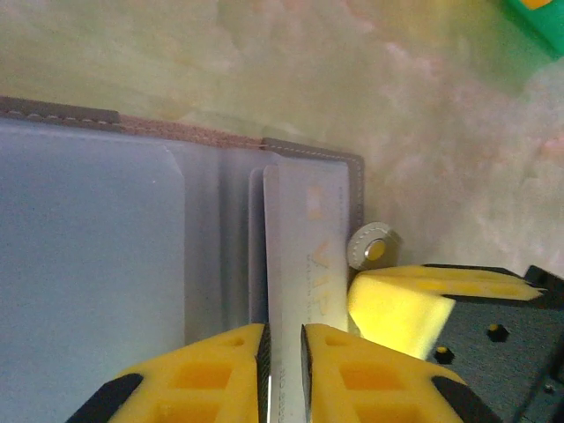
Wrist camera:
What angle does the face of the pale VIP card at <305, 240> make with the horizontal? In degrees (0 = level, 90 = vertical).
7°.

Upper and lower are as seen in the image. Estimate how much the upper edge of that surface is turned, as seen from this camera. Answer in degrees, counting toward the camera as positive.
0

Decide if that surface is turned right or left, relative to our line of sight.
Right.

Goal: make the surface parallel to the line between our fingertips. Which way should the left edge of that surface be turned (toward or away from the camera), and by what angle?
Turn it away from the camera by 39°.

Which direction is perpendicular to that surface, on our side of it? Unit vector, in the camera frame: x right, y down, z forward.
x=0.61, y=-0.06, z=-0.79

